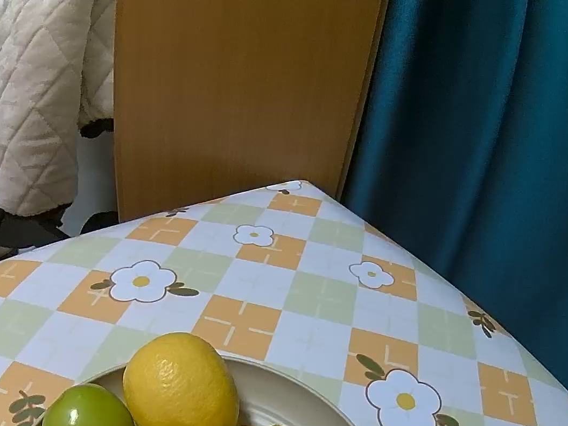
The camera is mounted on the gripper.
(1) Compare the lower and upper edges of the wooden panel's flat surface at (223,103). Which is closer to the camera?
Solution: The upper edge.
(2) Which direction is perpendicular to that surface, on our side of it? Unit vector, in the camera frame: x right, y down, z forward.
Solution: x=0.11, y=0.48, z=-0.87
